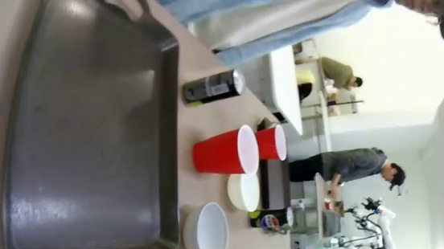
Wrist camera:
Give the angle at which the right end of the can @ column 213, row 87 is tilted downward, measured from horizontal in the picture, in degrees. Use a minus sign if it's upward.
-16
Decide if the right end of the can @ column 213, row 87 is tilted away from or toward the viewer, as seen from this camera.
toward
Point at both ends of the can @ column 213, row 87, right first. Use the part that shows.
column 244, row 79 and column 183, row 97
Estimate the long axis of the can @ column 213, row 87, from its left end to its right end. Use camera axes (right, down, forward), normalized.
x=0.90, y=-0.21, z=-0.39
